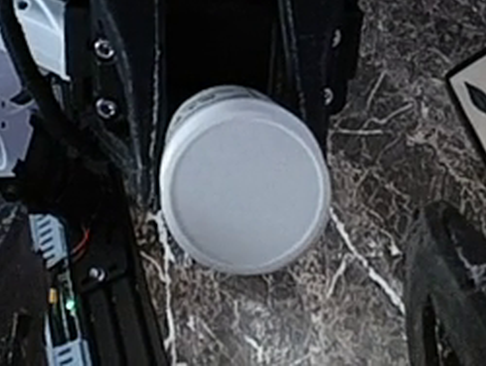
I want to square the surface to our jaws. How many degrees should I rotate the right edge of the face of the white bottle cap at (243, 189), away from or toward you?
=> Turn it 6 deg away from me.
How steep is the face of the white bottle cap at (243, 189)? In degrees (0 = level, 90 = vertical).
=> 36 deg.
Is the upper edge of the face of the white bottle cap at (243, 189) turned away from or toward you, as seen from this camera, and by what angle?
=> 4 deg toward me.
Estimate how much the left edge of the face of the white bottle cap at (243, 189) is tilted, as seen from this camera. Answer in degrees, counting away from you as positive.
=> 4
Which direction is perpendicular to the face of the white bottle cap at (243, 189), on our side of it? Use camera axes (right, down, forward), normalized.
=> (-0.08, 0.06, -1.00)
